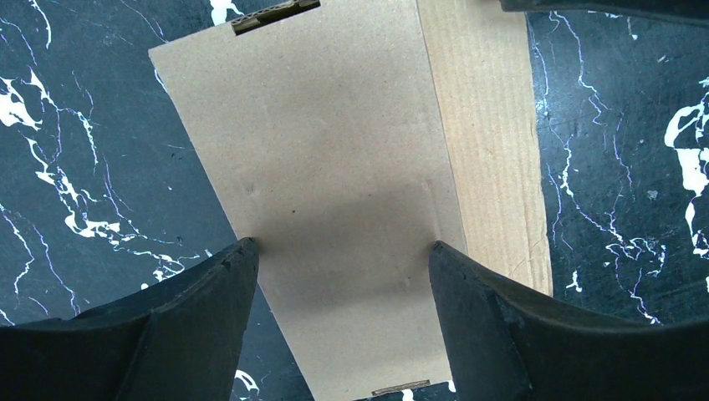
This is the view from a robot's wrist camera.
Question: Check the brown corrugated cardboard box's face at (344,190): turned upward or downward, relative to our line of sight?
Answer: down

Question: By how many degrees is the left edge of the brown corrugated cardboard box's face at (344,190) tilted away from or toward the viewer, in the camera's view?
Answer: 1° toward

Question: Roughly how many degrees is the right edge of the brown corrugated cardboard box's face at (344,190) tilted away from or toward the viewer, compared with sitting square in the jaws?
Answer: 1° away

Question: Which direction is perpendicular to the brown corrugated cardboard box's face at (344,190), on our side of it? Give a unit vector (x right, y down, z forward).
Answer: [0.04, 0.39, -0.92]

